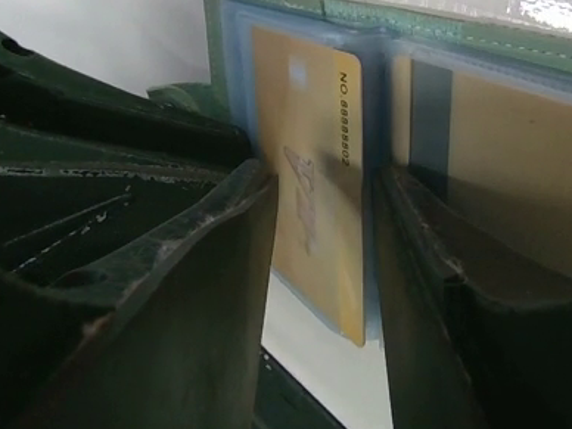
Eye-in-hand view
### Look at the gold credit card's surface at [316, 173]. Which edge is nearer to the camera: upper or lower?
Upper.

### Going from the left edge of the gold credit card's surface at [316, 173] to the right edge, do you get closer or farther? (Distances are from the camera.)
Closer.

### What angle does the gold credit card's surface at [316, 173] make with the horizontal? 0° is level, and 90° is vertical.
6°.

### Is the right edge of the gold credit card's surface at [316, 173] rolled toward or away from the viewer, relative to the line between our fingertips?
Toward.

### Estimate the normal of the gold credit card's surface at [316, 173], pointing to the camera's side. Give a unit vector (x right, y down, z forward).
[-0.83, 0.31, -0.47]

